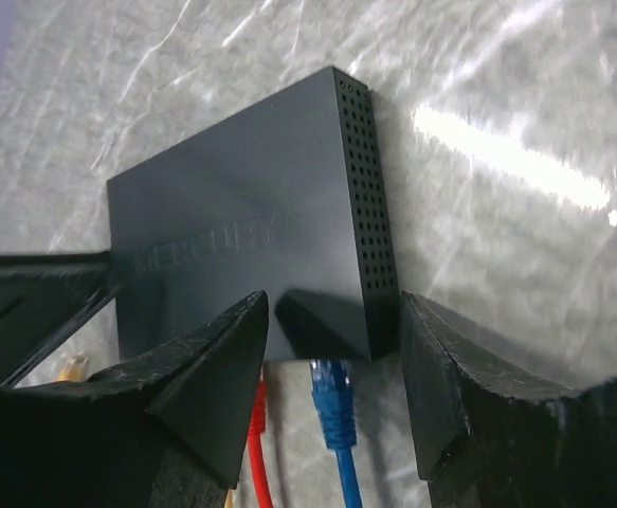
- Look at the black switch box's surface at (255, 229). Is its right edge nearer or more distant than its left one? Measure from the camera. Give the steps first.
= Normal (right, down, forward): [-0.64, 0.01, -0.77]
Result: Nearer
